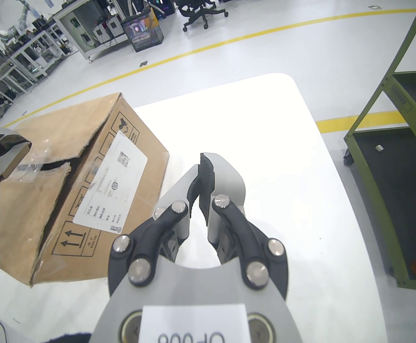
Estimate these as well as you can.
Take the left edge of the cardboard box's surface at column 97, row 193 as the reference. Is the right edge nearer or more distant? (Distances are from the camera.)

more distant

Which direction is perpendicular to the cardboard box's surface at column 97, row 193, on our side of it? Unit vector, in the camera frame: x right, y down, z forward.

x=0.95, y=-0.01, z=-0.31

